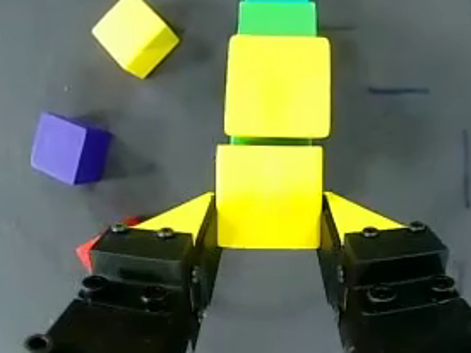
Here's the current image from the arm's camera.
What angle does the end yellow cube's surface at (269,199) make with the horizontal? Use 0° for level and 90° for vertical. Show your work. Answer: Normal (right, down, forward): x=-0.12, y=0.22, z=-0.97
Up: x=-0.09, y=0.09, z=-0.99
Result: 8°
